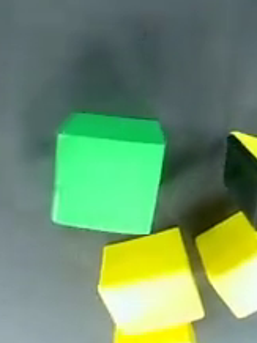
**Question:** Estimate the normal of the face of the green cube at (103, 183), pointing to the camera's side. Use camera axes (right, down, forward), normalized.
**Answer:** (-0.02, 0.37, -0.93)

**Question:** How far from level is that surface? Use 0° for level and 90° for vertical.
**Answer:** 1 deg

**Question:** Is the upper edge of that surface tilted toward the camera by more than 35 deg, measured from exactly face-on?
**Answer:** no

